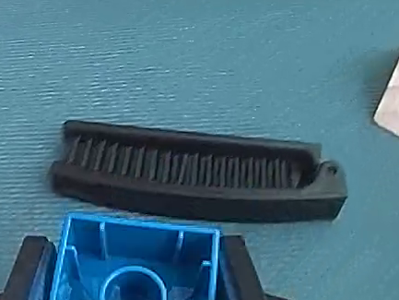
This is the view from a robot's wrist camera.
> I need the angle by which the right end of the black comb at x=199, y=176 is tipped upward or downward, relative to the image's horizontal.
9 degrees down
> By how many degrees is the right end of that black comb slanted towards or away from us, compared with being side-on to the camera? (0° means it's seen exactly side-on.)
0 degrees
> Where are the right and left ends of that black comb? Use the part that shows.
x=345, y=197 and x=52, y=152
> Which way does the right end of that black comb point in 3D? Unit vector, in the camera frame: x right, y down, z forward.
[0.99, 0.15, -0.01]
